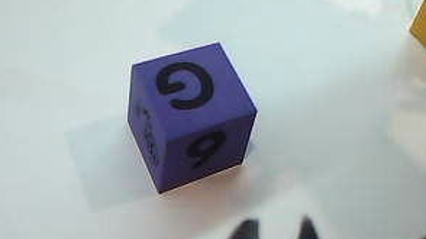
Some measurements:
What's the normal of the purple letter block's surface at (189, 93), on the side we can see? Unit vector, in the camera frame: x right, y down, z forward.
x=0.15, y=-0.56, z=-0.82
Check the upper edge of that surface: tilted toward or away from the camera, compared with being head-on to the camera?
Away.
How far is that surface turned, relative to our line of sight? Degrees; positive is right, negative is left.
9
